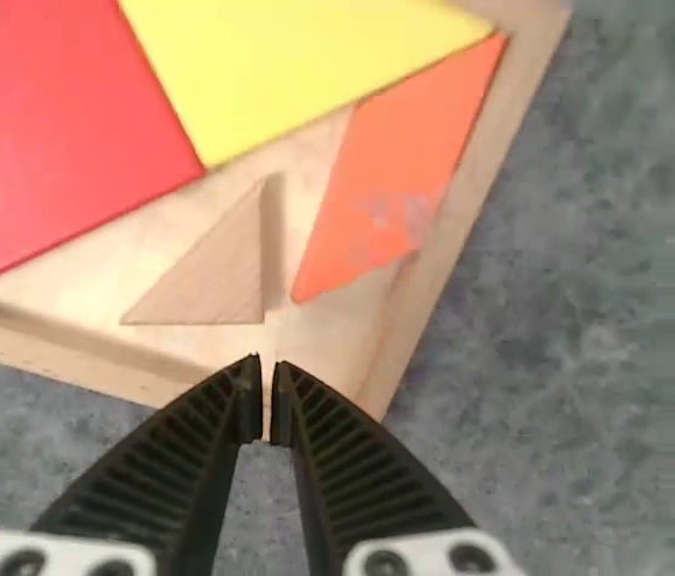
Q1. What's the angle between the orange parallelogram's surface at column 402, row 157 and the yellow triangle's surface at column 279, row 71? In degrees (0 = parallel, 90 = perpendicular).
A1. 3°

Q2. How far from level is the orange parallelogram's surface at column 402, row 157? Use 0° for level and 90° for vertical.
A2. 4°

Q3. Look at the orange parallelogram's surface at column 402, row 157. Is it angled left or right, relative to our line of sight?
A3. right

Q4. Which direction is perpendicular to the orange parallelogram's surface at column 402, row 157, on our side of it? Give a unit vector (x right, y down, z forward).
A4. x=0.10, y=0.34, z=-0.94

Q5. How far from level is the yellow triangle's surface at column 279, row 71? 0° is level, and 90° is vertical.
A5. 2°

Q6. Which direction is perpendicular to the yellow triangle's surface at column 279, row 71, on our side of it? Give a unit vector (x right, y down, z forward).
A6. x=0.15, y=0.32, z=-0.94

